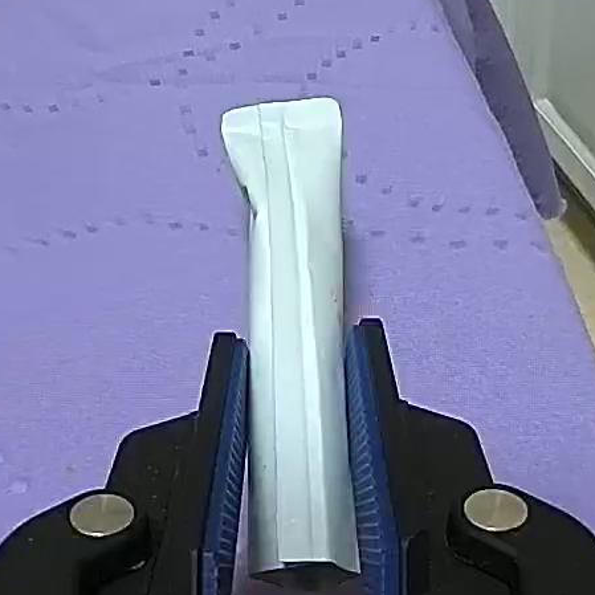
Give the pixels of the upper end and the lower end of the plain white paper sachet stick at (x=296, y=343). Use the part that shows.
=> (x=288, y=100) and (x=304, y=584)
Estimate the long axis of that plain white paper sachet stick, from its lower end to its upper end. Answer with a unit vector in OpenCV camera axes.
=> x=-0.03, y=-0.77, z=0.63
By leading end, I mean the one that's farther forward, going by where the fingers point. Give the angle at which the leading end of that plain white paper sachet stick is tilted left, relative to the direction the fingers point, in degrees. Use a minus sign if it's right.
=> 2
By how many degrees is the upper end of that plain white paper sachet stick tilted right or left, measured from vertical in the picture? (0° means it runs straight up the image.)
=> 2° left.
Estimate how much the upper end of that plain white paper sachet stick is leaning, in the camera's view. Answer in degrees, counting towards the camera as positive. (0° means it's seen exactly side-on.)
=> -40
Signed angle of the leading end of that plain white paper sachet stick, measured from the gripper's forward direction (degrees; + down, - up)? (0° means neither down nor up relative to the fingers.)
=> -26
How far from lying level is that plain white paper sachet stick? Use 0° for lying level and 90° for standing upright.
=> 2°.
